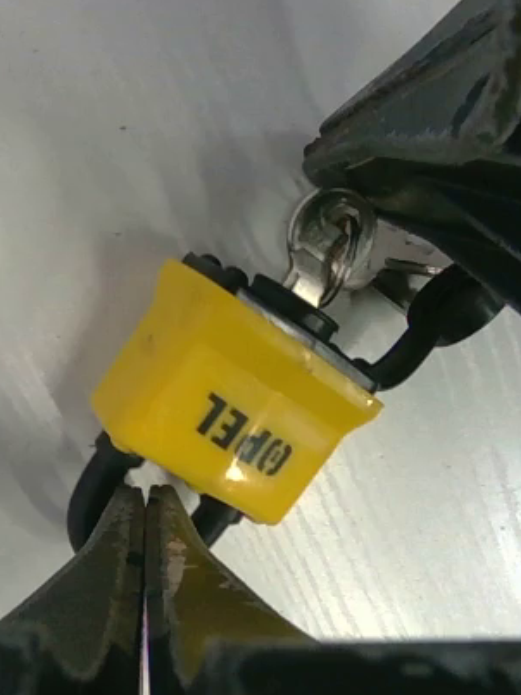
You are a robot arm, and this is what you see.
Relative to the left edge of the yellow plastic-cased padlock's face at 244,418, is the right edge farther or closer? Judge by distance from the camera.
farther

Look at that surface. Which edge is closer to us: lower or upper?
upper

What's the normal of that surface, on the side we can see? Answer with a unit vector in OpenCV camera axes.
[0.36, 0.23, -0.90]

